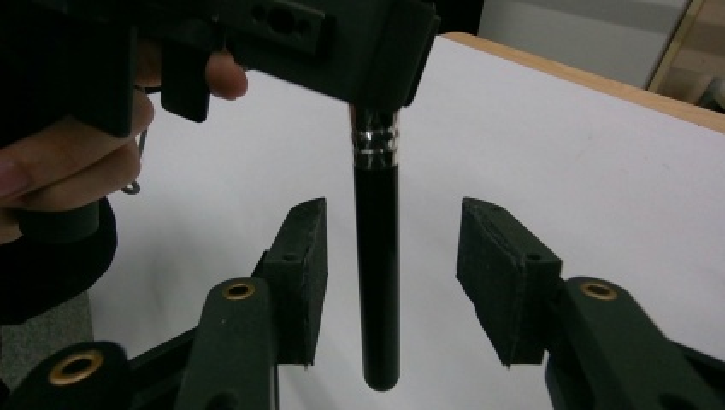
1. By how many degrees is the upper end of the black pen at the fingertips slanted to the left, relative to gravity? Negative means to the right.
1
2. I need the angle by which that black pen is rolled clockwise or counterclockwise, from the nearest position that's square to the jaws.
3 degrees counterclockwise
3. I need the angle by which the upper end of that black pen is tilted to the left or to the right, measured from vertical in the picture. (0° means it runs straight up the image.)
1 degree to the left
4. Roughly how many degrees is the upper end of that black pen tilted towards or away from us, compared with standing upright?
18 degrees away from us
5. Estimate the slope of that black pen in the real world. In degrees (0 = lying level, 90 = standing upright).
72 degrees
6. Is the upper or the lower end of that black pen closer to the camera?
the upper end
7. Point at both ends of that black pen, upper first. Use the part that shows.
(375, 106) and (382, 390)
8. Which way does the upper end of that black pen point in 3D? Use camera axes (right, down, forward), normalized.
[-0.04, -0.92, -0.39]
